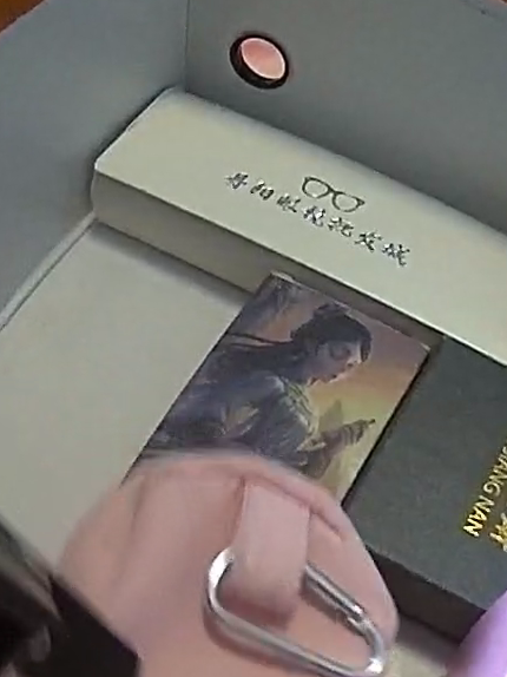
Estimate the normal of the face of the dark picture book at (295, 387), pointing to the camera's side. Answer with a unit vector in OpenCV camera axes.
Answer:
(0.01, -0.55, -0.84)
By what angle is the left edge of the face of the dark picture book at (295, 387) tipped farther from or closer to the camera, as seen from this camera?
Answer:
closer by 4 deg
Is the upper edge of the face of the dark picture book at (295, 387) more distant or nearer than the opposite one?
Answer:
more distant
